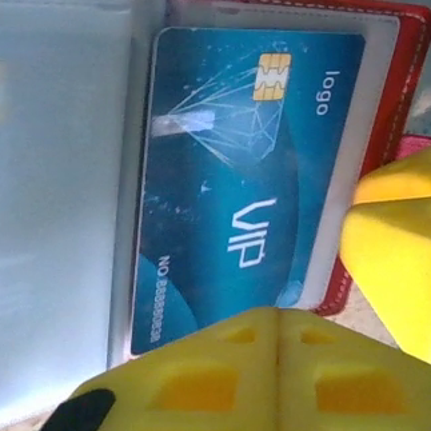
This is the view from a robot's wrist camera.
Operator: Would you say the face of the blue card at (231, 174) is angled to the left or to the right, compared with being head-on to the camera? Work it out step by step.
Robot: Normal (right, down, forward): (0.49, 0.52, -0.70)
Result: right
